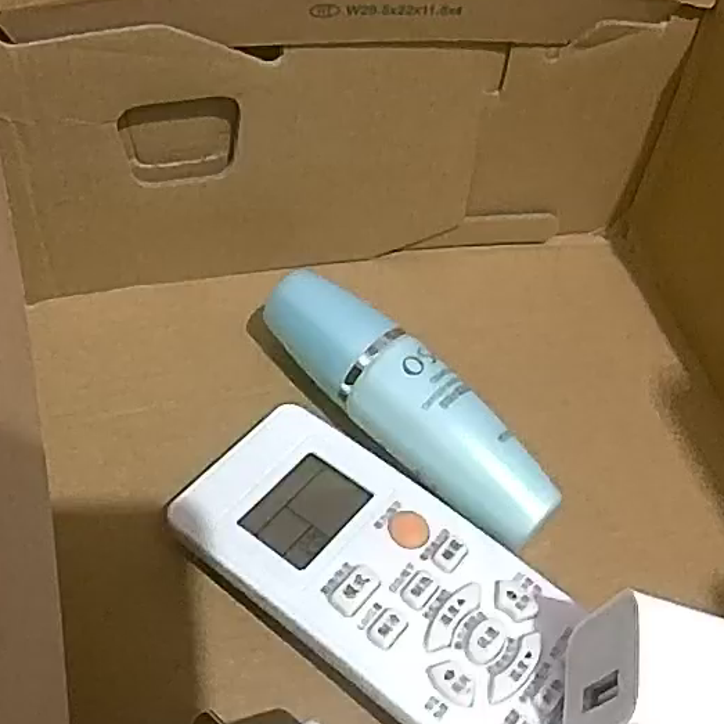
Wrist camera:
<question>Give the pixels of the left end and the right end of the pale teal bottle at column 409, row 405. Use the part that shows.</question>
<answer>column 273, row 290 and column 538, row 528</answer>
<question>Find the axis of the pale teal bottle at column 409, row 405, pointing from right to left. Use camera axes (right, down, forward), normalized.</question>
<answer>x=-0.73, y=-0.61, z=0.30</answer>
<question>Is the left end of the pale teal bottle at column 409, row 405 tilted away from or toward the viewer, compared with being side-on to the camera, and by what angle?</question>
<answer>14° away from the viewer</answer>
